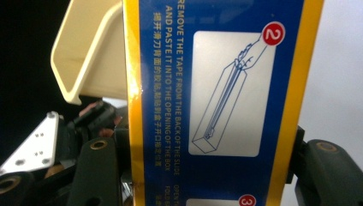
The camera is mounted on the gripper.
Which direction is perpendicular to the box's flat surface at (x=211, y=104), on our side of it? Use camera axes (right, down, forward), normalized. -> [-0.03, 0.25, -0.97]
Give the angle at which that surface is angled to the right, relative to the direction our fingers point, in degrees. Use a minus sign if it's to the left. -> -2
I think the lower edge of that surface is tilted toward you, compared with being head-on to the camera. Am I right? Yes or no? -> No.
